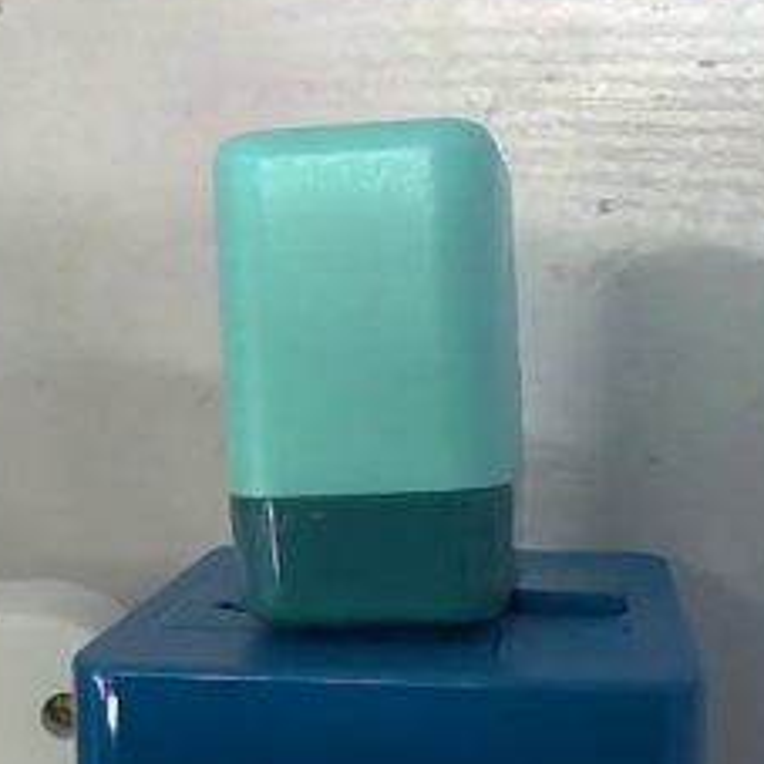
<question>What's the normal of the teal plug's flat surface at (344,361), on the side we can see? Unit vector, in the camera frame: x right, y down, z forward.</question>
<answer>(-0.11, -0.04, -0.99)</answer>
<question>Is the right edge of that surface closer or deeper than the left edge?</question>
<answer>closer</answer>
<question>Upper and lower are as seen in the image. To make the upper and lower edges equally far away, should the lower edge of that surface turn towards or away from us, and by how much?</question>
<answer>turn it away from us by 3 degrees</answer>
